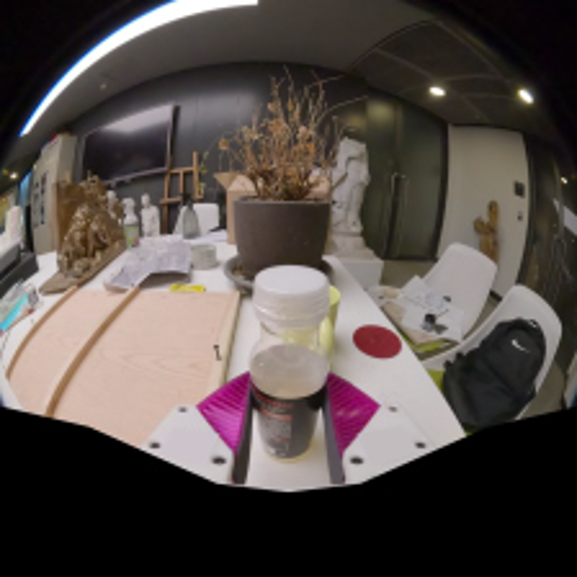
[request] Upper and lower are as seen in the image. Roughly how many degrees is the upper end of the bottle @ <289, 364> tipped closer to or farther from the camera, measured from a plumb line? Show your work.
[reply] Ends: upper <292, 266>; lower <286, 459>
Axis, lower to upper (right, down, forward): x=0.02, y=-0.94, z=-0.33
Up: x=0.06, y=-0.90, z=-0.44
Result: farther by 7 degrees
